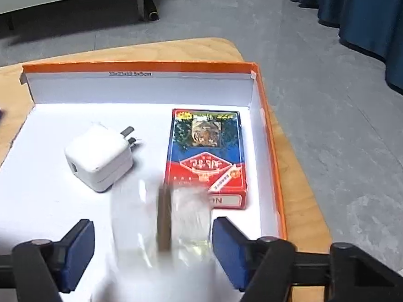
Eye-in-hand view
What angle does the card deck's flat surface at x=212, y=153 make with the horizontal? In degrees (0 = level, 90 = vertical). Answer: 1 degree.
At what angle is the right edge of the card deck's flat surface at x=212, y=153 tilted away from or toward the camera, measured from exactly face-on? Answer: Away by 3 degrees.
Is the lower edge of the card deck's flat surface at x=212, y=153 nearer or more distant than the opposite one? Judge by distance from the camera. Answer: Nearer.
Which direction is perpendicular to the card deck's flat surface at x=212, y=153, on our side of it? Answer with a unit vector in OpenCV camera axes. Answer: (0.01, -0.70, -0.72)
